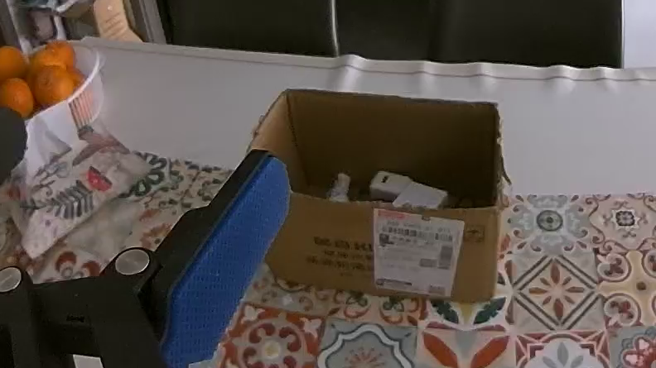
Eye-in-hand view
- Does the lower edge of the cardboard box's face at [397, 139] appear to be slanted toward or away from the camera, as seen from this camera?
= away
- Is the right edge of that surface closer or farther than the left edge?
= closer
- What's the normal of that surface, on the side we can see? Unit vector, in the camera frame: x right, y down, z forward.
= [-0.28, 0.69, -0.67]
